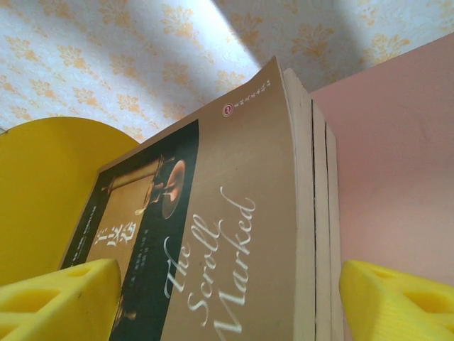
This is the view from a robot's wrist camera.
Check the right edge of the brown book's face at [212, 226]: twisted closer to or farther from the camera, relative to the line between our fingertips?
closer

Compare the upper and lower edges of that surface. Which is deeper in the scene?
upper

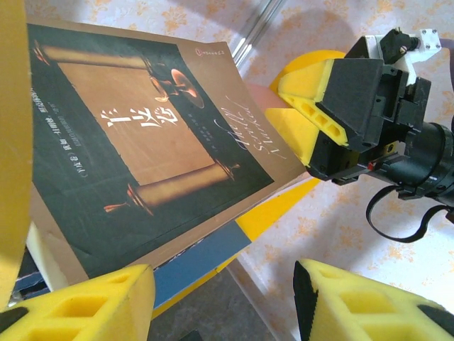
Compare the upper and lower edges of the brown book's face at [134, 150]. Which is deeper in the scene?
upper

